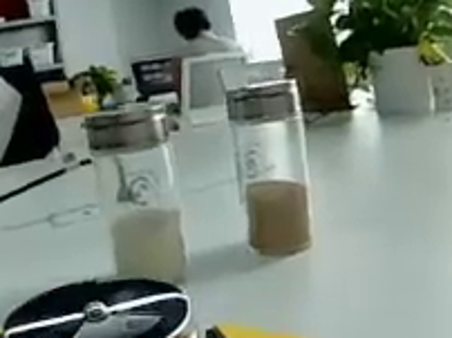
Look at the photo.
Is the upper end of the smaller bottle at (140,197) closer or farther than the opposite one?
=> closer
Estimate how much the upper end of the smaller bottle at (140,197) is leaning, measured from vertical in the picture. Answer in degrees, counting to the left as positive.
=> 10
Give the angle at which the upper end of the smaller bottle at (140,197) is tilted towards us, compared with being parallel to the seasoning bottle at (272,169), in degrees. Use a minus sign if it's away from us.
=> 1
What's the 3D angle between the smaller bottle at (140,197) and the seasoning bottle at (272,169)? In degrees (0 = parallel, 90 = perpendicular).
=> 2 degrees
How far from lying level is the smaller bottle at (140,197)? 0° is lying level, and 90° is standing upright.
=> 89 degrees
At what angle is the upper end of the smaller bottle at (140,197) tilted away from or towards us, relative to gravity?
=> towards by 1 degree
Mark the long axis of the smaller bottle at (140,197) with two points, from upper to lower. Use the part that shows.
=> (124,106) and (155,288)
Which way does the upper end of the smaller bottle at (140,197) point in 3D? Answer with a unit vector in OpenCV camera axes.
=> (-0.14, -0.96, -0.23)
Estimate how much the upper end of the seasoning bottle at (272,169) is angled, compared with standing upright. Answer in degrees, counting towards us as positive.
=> 1
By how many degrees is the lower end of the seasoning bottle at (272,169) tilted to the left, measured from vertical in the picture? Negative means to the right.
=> -8
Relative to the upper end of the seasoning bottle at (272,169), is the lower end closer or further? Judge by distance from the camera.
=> further
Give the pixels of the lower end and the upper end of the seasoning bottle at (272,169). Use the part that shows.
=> (283,255) and (258,83)
